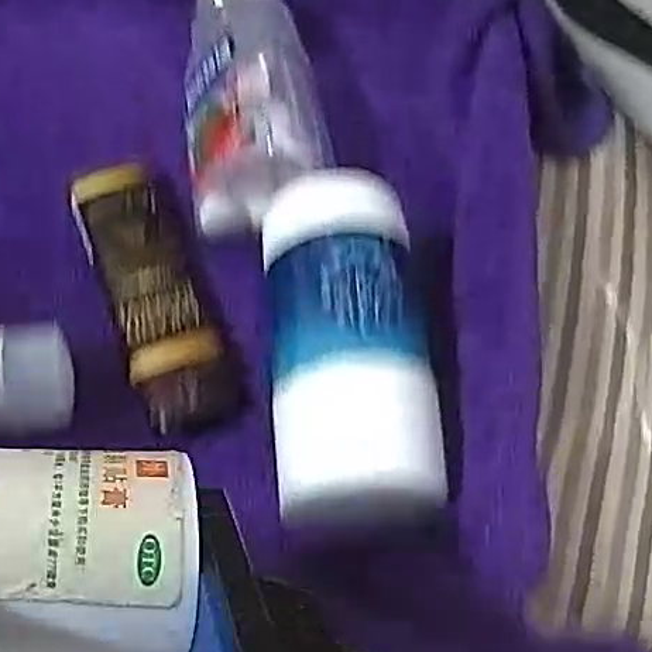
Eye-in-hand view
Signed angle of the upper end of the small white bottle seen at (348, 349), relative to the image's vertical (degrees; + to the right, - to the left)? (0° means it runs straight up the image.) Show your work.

Ends: upper (325, 171); lower (363, 528)
Result: -6

